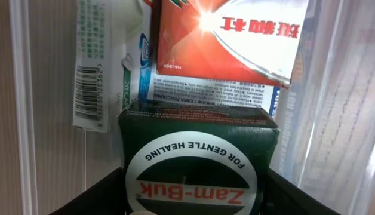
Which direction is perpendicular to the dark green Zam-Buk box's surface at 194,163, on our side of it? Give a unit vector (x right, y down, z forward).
(-0.03, 0.26, -0.97)
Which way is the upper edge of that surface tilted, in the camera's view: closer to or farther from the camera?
Closer
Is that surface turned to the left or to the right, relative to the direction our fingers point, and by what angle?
Left by 2 degrees
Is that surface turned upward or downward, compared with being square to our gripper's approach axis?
Up
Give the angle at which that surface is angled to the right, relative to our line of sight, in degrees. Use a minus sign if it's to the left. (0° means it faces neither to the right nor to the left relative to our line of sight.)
0
